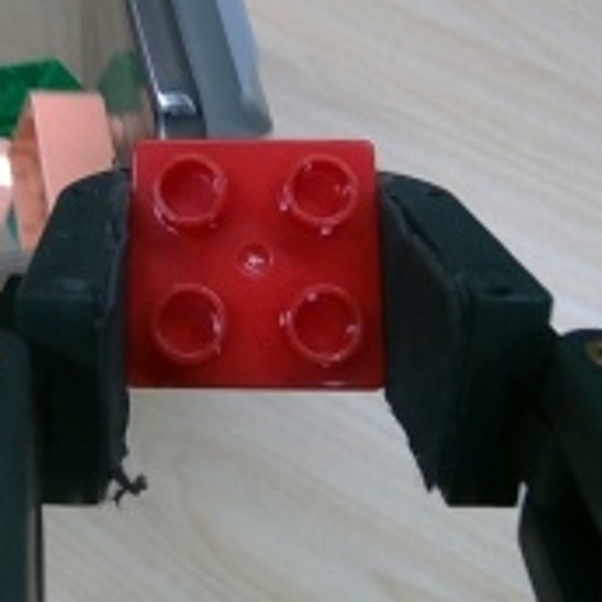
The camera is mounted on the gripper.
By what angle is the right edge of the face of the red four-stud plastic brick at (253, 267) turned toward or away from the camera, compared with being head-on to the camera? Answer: away by 2°
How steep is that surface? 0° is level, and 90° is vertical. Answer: 15°
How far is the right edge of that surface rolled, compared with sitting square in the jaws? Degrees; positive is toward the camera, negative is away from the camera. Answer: 4
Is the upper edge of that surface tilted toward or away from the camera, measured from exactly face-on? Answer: away
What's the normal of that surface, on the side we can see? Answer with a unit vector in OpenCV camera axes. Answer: x=0.09, y=-0.10, z=-0.99
